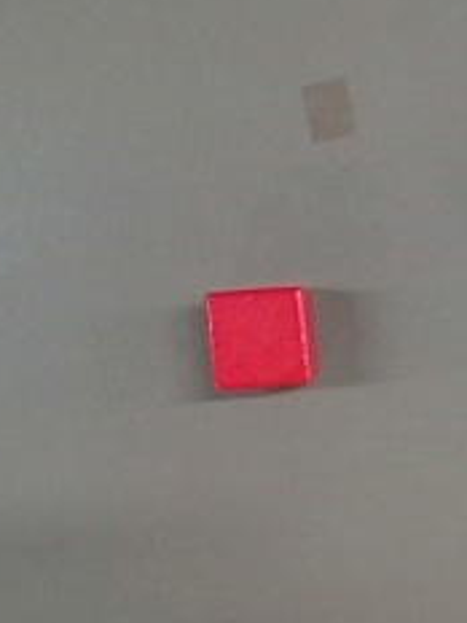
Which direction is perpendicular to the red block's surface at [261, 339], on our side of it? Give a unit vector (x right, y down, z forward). [-0.20, 0.00, -0.98]
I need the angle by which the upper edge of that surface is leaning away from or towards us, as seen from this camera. 1° towards.
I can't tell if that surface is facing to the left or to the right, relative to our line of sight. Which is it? Left.
